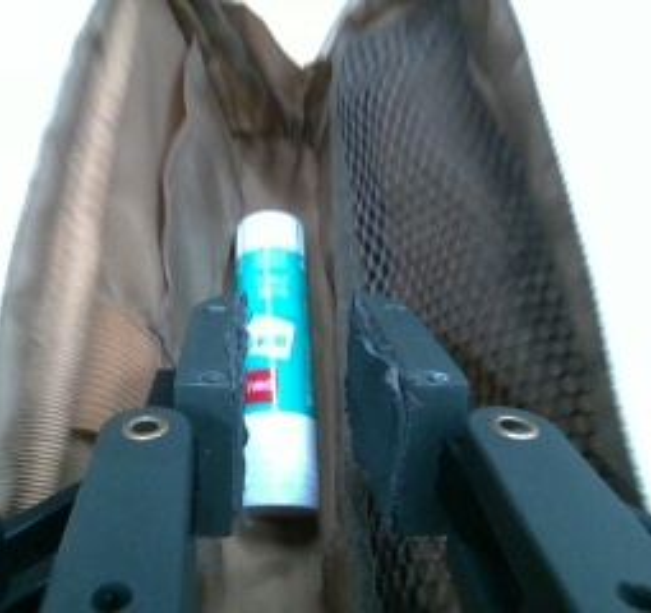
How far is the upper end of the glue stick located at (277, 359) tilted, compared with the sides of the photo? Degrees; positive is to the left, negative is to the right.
5

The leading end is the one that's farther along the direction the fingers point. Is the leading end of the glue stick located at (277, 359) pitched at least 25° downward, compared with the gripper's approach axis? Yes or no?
no

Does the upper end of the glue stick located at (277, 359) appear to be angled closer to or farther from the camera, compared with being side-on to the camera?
farther

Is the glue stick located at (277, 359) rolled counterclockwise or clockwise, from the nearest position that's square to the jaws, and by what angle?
5° CCW

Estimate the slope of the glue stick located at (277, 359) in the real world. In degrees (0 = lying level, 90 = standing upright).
4°

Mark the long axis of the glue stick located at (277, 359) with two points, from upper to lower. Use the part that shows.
(265, 210) and (289, 514)

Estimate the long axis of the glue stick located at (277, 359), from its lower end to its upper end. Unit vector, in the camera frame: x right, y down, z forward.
x=-0.11, y=-0.92, z=0.39

